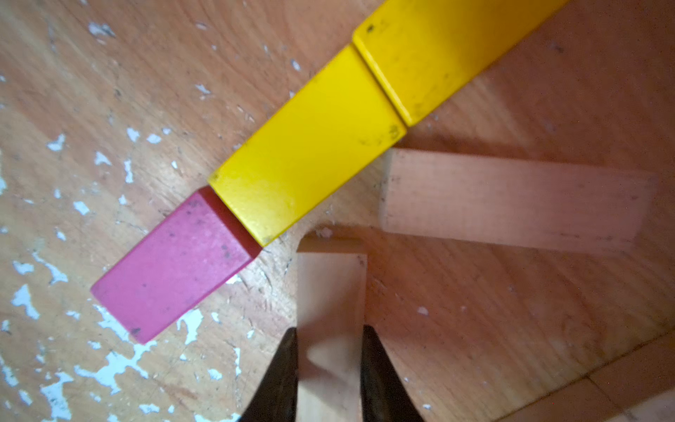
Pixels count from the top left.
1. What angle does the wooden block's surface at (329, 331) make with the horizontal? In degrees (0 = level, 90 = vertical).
5°
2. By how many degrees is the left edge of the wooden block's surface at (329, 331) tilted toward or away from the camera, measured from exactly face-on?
away by 2°
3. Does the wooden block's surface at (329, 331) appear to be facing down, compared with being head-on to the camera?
yes
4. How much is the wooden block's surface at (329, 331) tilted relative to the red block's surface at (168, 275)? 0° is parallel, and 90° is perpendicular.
6°
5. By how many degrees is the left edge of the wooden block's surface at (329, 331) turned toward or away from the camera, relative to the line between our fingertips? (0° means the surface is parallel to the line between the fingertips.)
away by 1°
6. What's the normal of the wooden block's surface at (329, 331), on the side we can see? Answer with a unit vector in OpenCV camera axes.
(0.00, 0.20, -0.98)
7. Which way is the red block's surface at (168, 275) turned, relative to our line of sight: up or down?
down
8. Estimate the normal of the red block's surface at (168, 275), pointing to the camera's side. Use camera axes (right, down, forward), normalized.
(-0.05, 0.27, -0.96)
